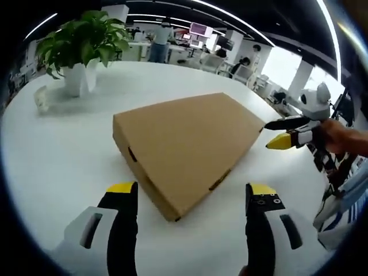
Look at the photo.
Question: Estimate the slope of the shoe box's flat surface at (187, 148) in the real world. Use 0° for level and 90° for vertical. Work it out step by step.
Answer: Normal (right, down, forward): x=0.23, y=-0.68, z=-0.69
Up: x=0.23, y=-0.69, z=-0.68
Result: 1°

